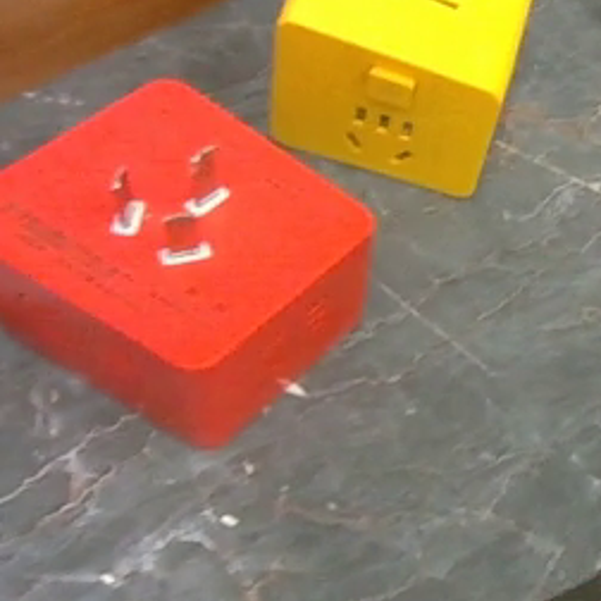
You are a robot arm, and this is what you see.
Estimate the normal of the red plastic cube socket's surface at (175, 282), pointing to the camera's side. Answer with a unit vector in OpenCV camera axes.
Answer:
(0.03, -0.43, -0.90)
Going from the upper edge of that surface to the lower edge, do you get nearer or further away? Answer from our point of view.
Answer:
Nearer.
